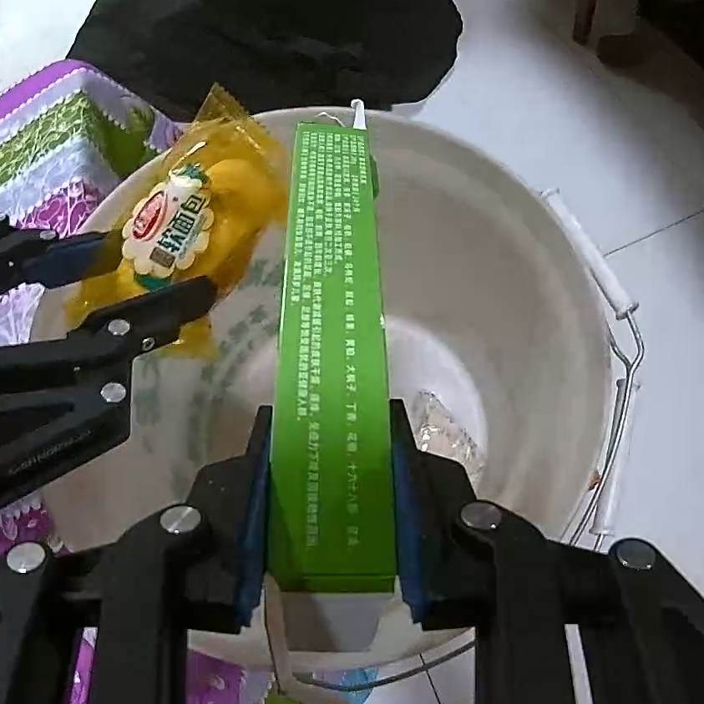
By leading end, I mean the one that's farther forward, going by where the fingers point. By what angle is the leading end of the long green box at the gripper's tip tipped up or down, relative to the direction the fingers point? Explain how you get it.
Ends: upper [336, 121]; lower [331, 594]
Axis, lower to upper (right, down, forward): x=-0.01, y=-0.86, z=0.51
Fingers: x=-0.04, y=-0.35, z=0.94
Result: up by 38 deg
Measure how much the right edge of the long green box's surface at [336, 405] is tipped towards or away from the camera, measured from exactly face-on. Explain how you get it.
Normal (right, down, forward): x=0.06, y=-0.51, z=-0.86
Result: away from the camera by 2 deg
